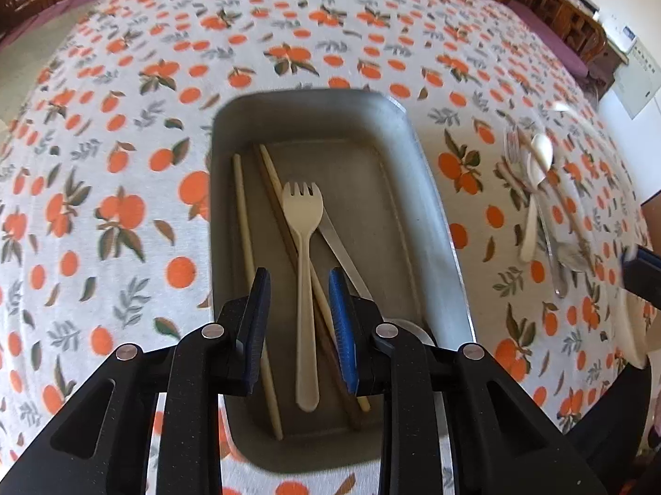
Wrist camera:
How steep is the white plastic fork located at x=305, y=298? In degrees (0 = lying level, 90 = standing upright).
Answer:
11 degrees
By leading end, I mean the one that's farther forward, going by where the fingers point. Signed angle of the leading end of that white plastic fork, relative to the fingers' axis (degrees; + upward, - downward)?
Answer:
60
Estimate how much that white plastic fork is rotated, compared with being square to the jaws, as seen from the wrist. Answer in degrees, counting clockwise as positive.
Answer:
-2
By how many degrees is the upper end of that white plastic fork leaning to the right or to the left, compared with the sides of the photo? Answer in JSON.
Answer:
{"direction": "left", "degrees": 2}
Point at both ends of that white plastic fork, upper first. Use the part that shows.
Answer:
x=301, y=182 and x=307, y=411
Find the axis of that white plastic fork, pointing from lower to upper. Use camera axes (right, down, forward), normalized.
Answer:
[-0.04, -0.99, 0.10]
